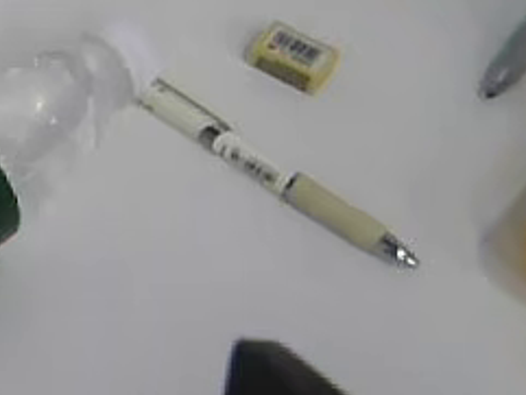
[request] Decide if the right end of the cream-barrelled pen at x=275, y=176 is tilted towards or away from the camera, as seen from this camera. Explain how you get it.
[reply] Ends: right x=416, y=269; left x=146, y=91
Axis, left to right (right, down, forward): [0.81, 0.57, -0.18]
Result: Towards.
